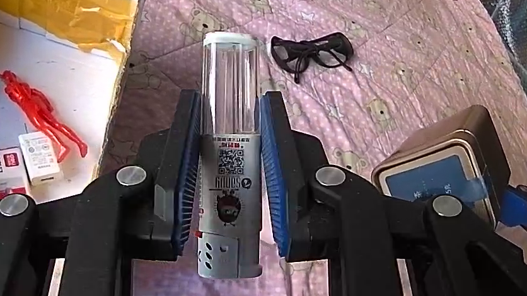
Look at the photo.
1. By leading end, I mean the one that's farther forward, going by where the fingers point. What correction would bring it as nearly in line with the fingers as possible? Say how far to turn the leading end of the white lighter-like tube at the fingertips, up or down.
Turn it 48° down
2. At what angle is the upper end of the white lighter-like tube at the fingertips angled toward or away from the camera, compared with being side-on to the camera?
4° away
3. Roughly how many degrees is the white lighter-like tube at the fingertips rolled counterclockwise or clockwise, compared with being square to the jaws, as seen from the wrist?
0°
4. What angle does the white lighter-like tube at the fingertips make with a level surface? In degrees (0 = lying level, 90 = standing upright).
22°
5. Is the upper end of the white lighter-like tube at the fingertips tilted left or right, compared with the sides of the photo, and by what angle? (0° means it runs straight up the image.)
0°
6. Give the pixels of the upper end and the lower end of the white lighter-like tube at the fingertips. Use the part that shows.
(x=231, y=32) and (x=231, y=278)
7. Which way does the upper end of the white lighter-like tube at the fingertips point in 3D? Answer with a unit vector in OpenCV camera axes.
[-0.02, -1.00, 0.08]
